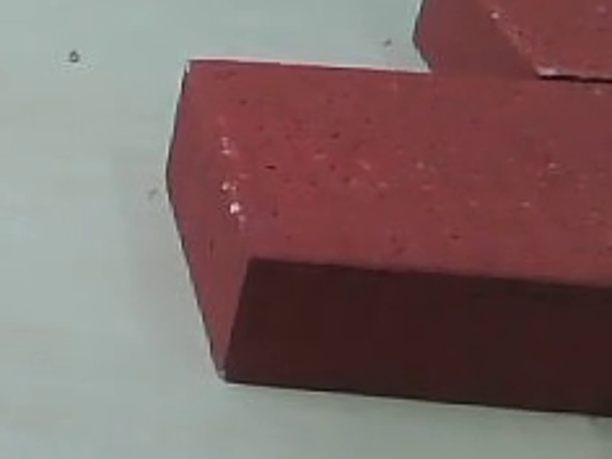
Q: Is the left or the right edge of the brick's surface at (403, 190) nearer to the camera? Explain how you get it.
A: Normal (right, down, forward): [0.22, -0.80, -0.55]
Result: Left.
